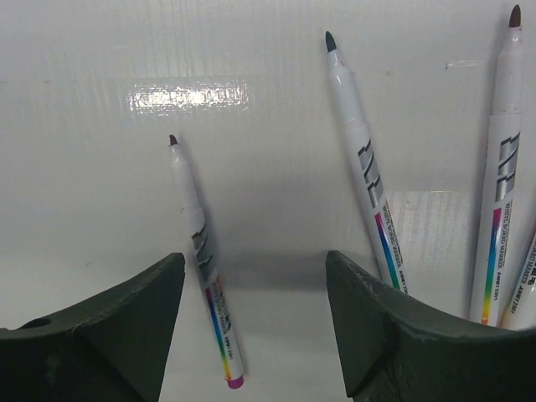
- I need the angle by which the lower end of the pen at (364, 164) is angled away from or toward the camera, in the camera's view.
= away by 12 degrees
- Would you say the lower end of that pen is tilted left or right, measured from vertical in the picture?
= right
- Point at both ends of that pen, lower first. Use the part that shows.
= (397, 294) and (328, 31)
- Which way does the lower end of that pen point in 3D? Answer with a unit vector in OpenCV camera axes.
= (0.31, 0.93, 0.19)
